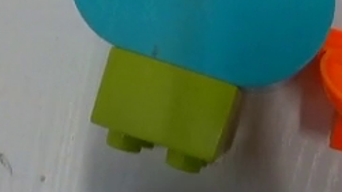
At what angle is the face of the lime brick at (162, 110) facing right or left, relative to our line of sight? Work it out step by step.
Normal (right, down, forward): x=-0.16, y=0.01, z=-0.99
Result: left by 10°

